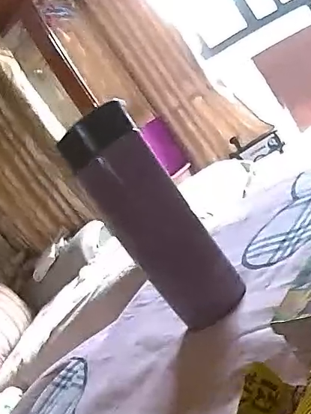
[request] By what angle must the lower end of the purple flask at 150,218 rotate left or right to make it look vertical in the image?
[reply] Turn it left by 35 deg
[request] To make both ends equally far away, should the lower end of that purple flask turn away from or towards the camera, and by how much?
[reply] Turn it towards the camera by 3 deg
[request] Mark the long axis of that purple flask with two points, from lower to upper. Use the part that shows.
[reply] 224,318 and 83,116
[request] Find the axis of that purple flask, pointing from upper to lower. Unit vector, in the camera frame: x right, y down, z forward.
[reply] x=0.59, y=0.81, z=0.03
